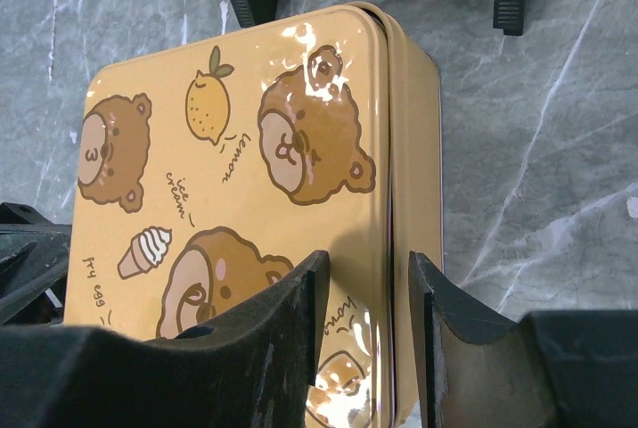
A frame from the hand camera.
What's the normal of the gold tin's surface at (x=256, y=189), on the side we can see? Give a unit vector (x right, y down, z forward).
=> [-0.55, 0.01, -0.84]
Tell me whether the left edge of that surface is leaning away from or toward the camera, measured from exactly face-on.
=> away
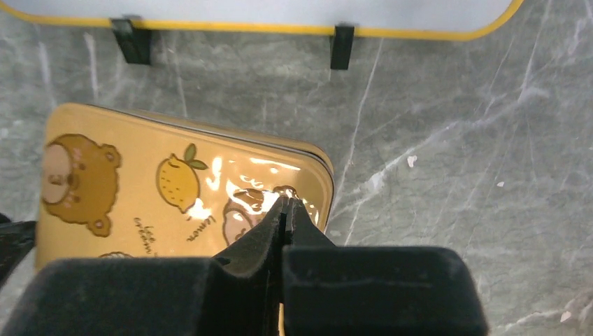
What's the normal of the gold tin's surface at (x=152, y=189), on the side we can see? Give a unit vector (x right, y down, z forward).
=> [-0.14, 0.15, -0.98]
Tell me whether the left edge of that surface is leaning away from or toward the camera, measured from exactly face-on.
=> away
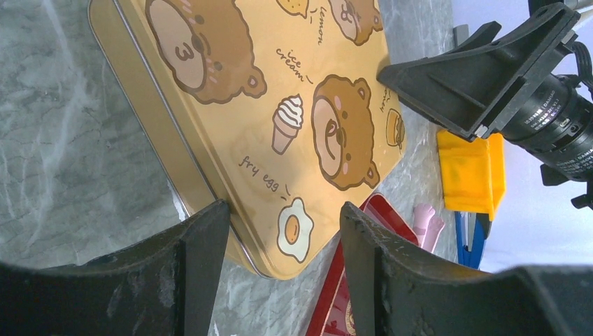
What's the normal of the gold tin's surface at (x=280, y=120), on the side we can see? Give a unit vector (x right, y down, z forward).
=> [0.68, -0.03, -0.73]
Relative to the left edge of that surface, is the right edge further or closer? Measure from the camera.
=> further
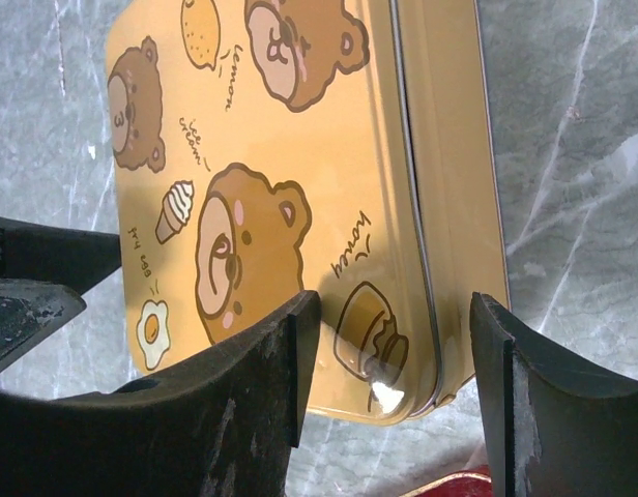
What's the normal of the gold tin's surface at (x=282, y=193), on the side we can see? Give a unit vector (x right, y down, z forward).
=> [-0.73, 0.08, -0.68]
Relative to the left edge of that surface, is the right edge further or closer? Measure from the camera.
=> closer
